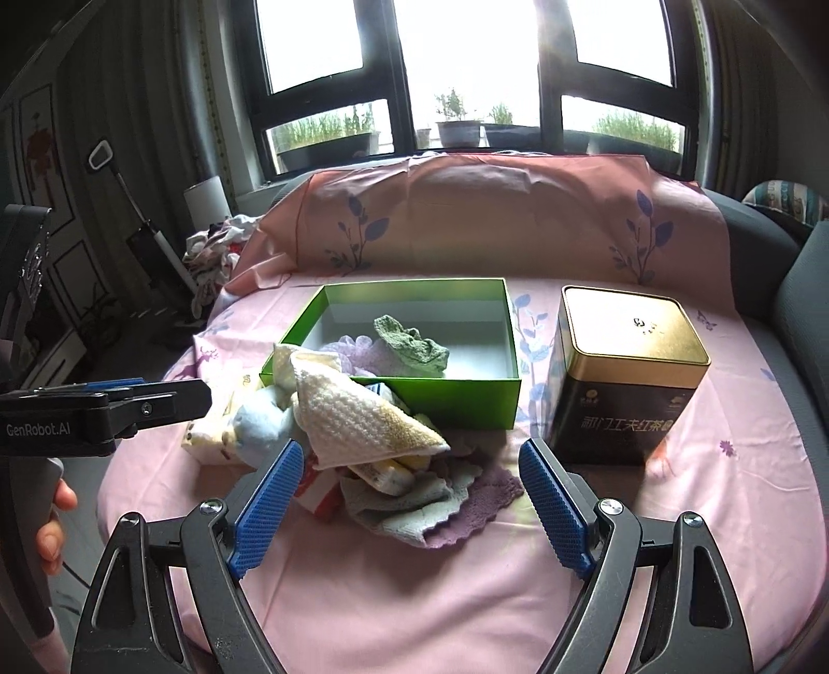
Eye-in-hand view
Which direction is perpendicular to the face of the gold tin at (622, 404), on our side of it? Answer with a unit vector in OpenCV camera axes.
[-0.27, 0.61, -0.74]
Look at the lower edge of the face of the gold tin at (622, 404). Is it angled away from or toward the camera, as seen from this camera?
Away.
